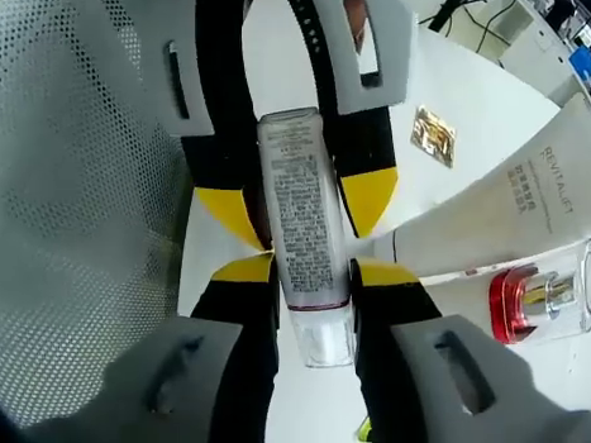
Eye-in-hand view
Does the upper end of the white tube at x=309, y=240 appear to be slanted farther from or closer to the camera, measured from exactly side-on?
closer
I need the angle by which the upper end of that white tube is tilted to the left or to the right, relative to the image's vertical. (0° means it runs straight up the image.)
left by 10°
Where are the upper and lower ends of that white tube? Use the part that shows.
x=288, y=110 and x=334, y=366
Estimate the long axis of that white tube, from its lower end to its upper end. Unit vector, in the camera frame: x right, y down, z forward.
x=-0.16, y=-0.97, z=-0.17
